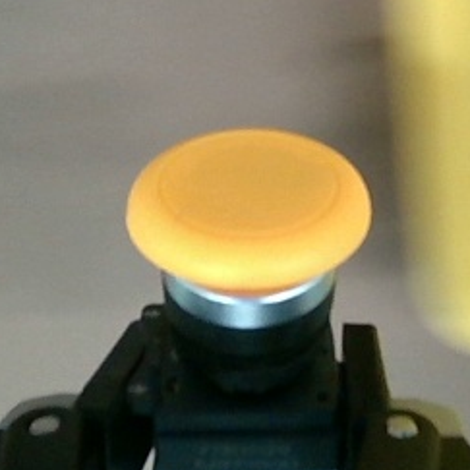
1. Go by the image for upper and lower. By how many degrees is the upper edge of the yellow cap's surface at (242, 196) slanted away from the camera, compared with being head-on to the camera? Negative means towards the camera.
46
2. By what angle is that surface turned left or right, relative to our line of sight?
6° left
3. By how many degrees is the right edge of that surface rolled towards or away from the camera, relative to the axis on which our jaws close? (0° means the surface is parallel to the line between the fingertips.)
1° towards the camera
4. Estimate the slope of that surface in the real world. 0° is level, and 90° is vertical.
80°
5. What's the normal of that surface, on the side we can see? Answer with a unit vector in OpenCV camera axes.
(-0.08, -0.68, -0.73)
